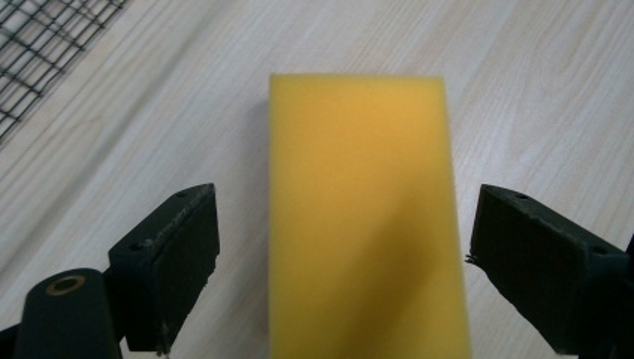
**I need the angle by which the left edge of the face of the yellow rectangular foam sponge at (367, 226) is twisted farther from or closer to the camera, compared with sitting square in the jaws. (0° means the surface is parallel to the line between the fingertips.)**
Closer by 4 degrees.

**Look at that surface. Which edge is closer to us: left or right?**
Left.

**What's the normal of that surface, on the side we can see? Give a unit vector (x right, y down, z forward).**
(0.07, -0.17, -0.98)

